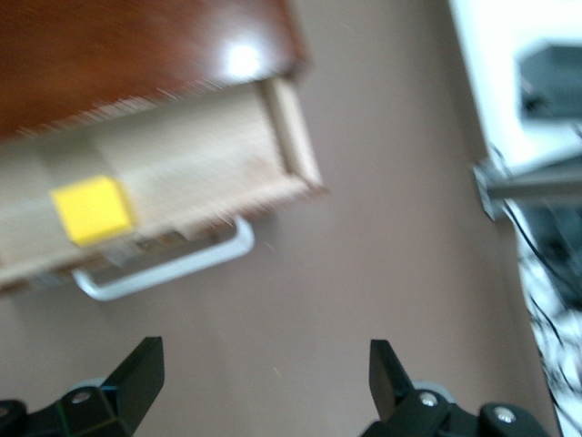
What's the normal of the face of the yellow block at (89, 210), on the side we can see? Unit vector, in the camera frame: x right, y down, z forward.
x=0.22, y=-0.05, z=-0.98
